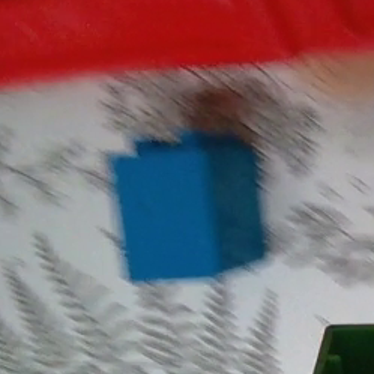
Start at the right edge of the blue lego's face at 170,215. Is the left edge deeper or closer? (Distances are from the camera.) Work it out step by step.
Normal (right, down, forward): [-0.57, 0.06, -0.82]
Result: deeper
